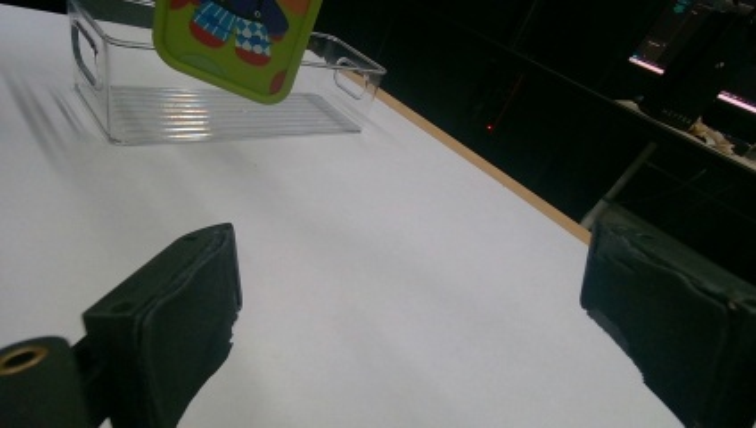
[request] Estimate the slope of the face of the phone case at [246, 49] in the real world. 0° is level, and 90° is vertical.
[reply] 86 degrees
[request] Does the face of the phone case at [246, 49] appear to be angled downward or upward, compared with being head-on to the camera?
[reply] down
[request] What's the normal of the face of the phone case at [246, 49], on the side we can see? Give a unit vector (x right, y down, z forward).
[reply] [0.03, 0.63, -0.77]
